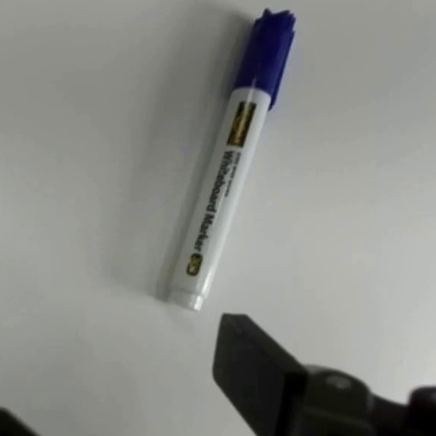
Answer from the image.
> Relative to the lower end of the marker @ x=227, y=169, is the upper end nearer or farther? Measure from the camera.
farther
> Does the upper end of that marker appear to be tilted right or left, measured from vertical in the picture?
right
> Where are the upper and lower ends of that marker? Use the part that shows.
x=280, y=10 and x=182, y=306
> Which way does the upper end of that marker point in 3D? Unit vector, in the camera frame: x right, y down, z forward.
x=0.27, y=-0.93, z=0.24
